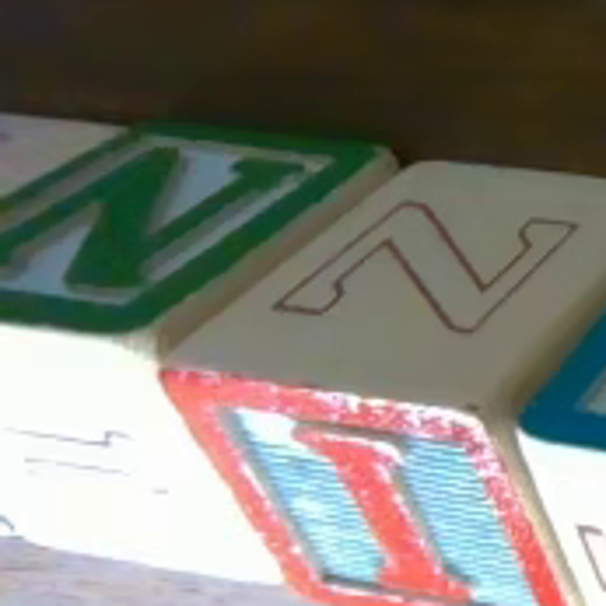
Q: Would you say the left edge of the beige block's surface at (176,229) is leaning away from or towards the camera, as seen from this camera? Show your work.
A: Normal (right, down, forward): x=-0.39, y=-0.74, z=-0.55
Result: away from the camera
